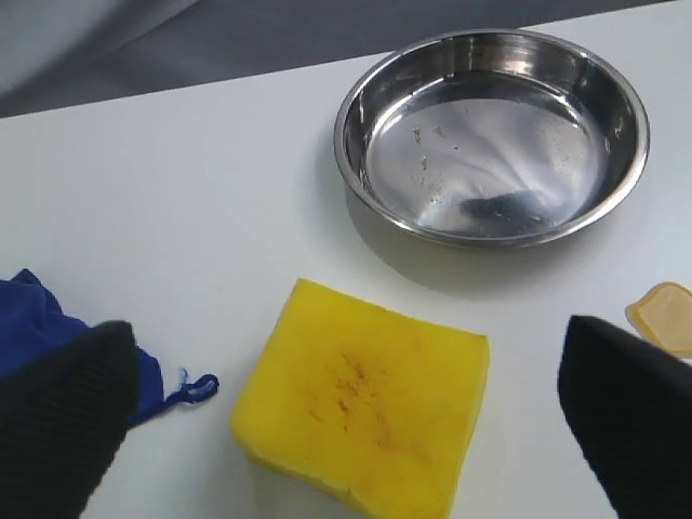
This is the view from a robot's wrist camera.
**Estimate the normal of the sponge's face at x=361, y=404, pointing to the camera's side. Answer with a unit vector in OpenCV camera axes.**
[-0.13, -0.54, -0.83]

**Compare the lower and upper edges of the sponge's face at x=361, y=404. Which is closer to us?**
Lower.

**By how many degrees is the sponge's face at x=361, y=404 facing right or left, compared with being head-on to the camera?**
7° left.

